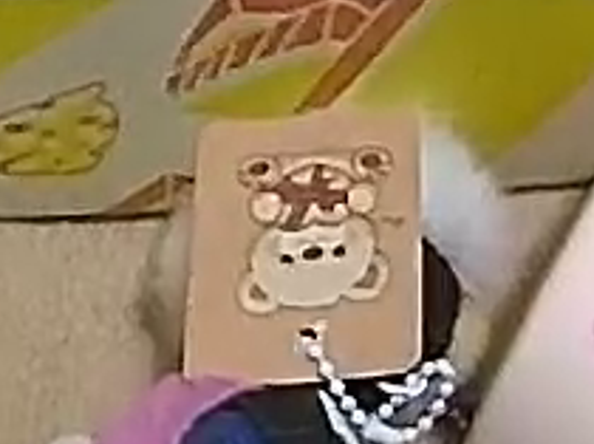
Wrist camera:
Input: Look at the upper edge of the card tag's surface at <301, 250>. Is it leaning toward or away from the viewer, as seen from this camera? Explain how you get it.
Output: Normal (right, down, forward): x=-0.10, y=-0.54, z=-0.84
Result: away
